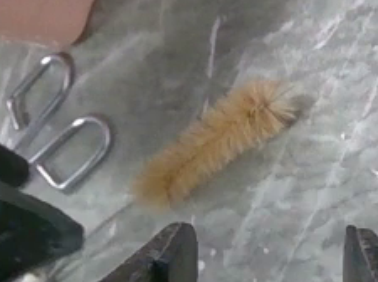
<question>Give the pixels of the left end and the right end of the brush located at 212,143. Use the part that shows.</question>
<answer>138,200 and 285,87</answer>
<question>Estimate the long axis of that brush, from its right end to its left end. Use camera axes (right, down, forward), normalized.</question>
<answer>(-0.71, 0.57, 0.41)</answer>
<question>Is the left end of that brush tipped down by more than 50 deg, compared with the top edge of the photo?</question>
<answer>no</answer>
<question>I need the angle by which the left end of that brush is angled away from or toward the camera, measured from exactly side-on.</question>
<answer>away from the camera by 23 deg</answer>
